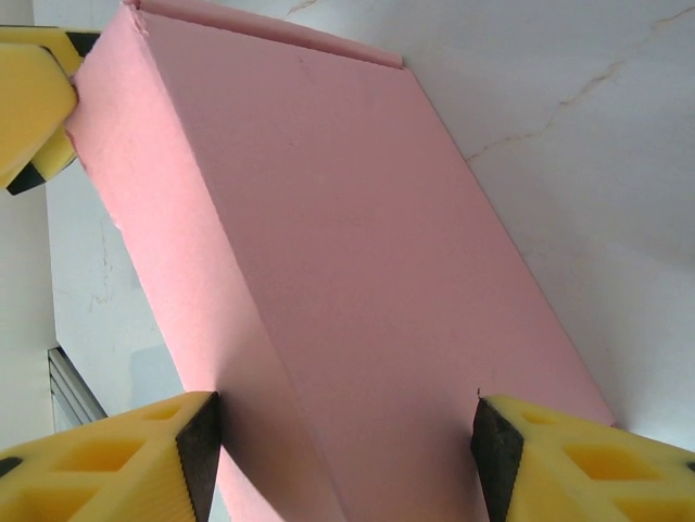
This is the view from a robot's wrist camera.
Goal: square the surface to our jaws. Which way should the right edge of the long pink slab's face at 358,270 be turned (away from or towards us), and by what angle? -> turn it 35 degrees towards us
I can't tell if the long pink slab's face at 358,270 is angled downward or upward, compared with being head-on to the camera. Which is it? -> up
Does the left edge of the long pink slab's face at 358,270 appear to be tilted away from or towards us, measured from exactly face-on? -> towards
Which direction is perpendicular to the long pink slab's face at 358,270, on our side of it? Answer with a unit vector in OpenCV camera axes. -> (0.58, -0.43, -0.69)
